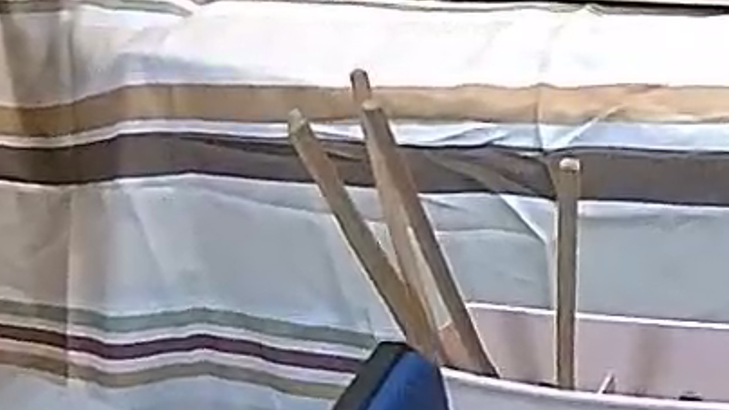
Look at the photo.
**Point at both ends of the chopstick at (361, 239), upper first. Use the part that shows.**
(288, 113) and (439, 362)

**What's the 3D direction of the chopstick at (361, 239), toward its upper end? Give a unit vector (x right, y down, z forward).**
[-0.47, -0.79, -0.39]

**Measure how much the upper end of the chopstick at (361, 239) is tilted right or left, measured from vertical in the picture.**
31 deg left.

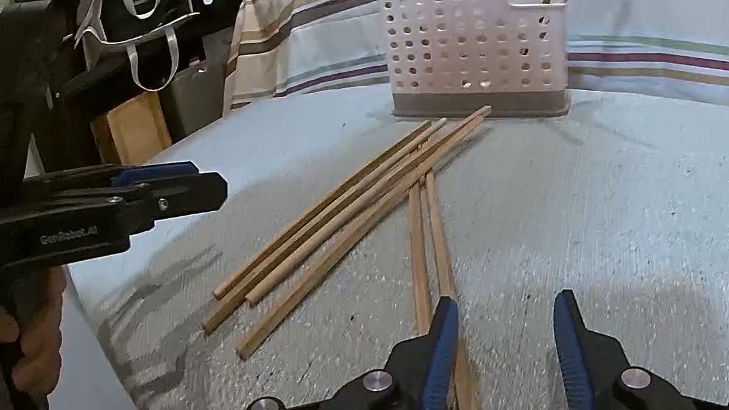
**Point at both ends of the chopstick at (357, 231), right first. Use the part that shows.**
(485, 113) and (240, 357)

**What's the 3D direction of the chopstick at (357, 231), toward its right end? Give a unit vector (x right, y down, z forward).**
[0.60, -0.53, 0.61]

